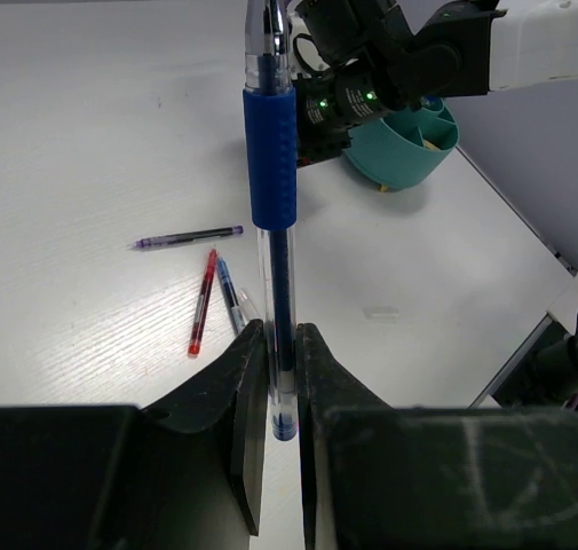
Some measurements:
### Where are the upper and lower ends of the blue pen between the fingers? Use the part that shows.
(266,0) and (286,440)

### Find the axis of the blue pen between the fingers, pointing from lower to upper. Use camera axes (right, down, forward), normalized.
x=-0.02, y=-0.80, z=-0.60

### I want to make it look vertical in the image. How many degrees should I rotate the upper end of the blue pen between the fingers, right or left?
turn it 3 degrees right

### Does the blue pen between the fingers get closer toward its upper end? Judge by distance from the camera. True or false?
true

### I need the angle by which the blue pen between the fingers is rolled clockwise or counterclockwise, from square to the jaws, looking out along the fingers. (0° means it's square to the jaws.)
0 degrees

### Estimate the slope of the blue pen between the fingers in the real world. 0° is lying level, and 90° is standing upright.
59 degrees

